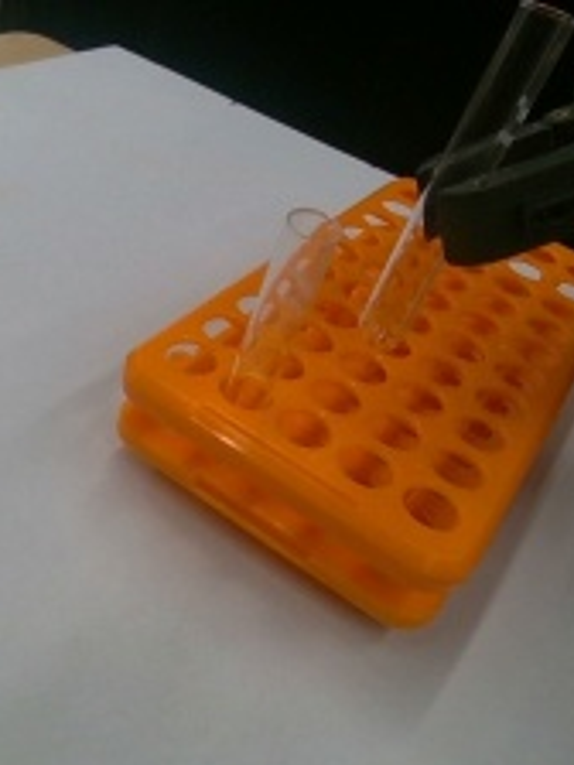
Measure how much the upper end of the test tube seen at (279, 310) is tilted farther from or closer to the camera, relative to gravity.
11 degrees closer to the camera
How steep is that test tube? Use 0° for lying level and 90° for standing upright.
78 degrees
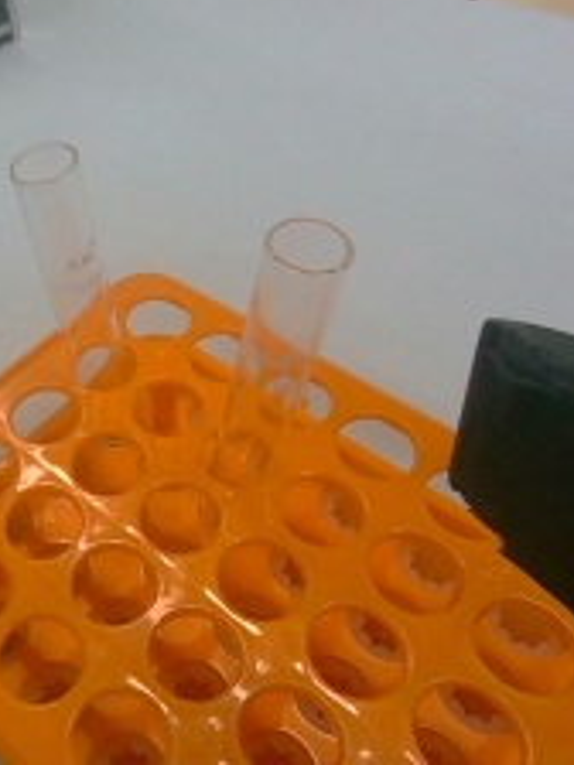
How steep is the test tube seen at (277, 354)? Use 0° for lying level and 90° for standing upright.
83 degrees
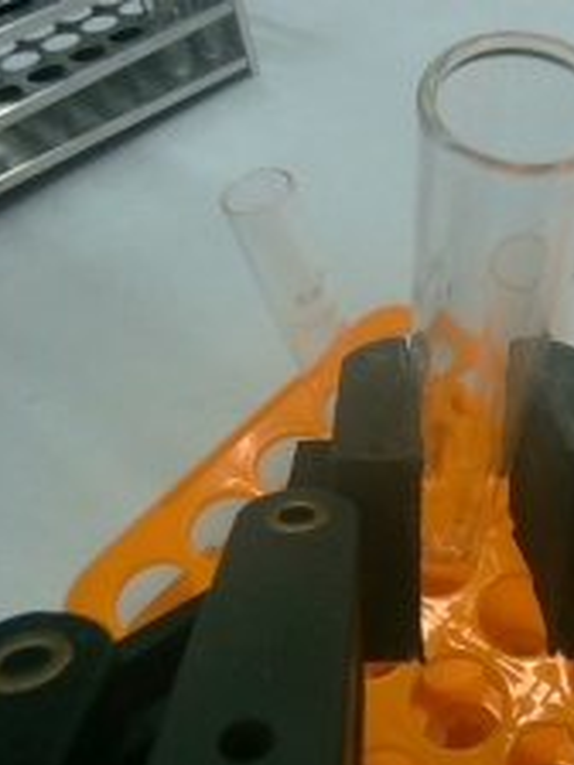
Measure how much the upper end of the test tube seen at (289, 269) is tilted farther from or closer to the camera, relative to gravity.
4 degrees farther from the camera
